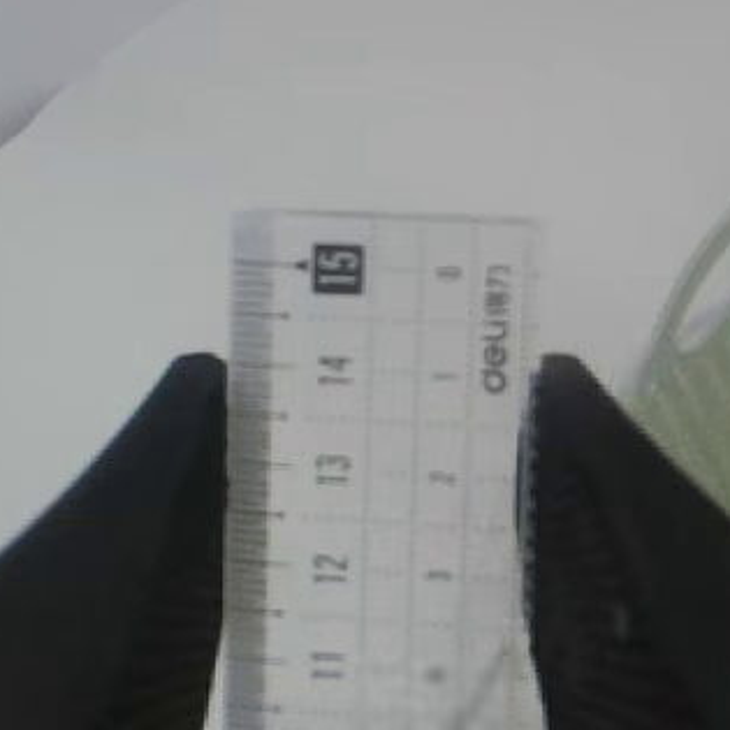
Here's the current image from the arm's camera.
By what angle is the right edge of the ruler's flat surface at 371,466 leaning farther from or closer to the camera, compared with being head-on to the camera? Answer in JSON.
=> {"direction": "closer", "degrees": 2}
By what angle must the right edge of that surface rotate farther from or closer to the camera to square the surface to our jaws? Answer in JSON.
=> {"turn": "farther", "degrees": 3}
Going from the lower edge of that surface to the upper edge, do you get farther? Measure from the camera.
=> no
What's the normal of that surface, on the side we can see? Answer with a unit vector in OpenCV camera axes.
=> (-0.04, 0.22, -0.98)
